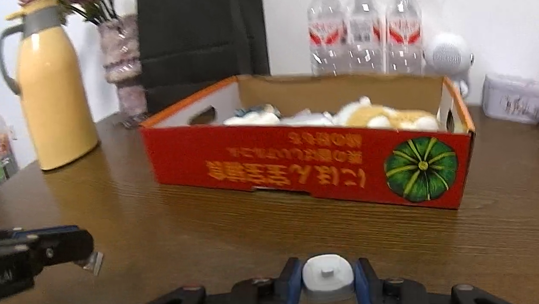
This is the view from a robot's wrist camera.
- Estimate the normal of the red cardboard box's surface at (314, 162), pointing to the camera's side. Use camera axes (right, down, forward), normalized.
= x=-0.38, y=0.46, z=-0.80
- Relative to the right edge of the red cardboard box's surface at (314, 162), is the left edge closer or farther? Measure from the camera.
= Farther
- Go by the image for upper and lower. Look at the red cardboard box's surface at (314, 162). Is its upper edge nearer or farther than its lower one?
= Nearer
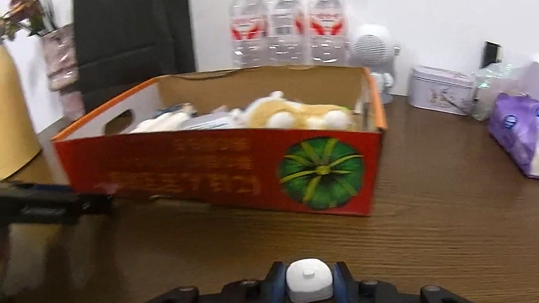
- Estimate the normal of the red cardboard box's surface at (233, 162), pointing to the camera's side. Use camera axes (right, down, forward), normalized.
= x=-0.24, y=0.50, z=-0.83
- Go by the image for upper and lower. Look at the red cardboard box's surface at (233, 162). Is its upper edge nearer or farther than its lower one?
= Nearer
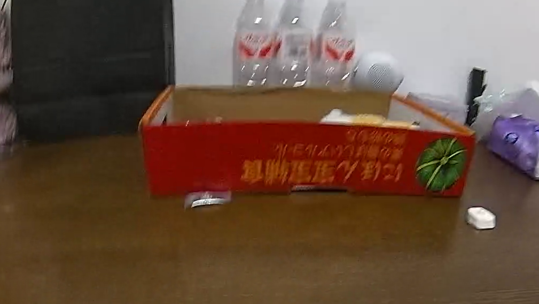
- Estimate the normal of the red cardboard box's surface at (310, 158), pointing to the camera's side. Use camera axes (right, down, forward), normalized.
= x=0.12, y=0.36, z=-0.93
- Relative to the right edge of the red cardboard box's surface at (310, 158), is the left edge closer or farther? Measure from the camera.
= Closer
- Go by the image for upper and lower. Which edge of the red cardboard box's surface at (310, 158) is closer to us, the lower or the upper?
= The upper edge
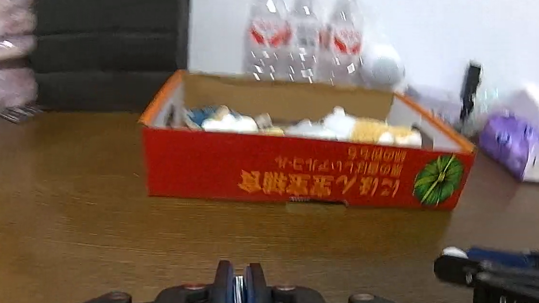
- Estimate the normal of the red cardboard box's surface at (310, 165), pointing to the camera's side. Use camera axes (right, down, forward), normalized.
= x=0.08, y=0.46, z=-0.89
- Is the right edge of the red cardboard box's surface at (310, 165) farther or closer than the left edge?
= Farther
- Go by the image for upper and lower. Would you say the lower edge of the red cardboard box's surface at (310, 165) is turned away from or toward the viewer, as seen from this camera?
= Away from the viewer
